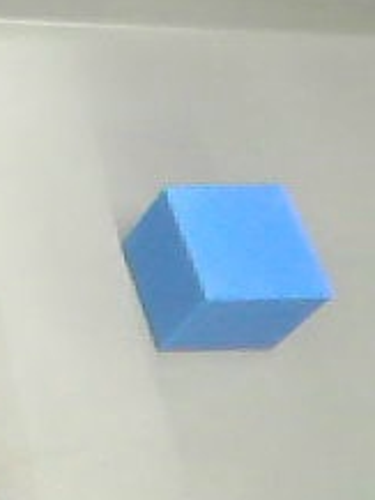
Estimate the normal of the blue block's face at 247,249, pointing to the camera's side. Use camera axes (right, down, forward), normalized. (0.38, -0.48, -0.79)
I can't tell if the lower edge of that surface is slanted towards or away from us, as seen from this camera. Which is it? towards
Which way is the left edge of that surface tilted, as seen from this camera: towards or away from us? towards
